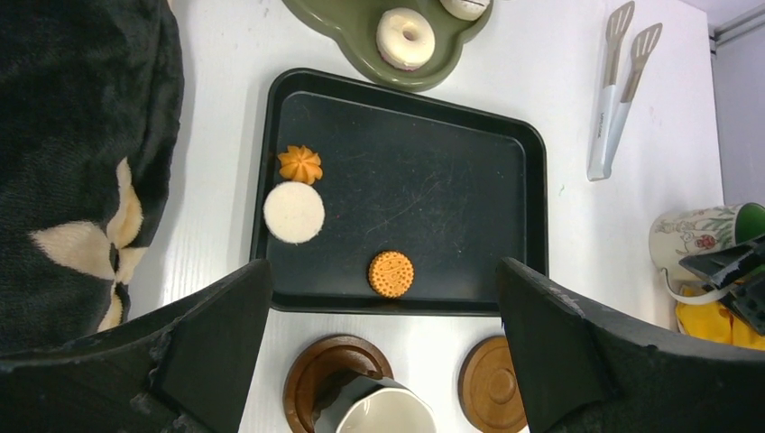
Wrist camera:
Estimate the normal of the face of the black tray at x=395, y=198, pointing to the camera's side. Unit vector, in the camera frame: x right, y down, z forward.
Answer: [0.36, -0.14, -0.92]
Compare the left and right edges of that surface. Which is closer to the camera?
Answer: Left.
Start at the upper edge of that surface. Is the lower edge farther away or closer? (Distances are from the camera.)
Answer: Closer.
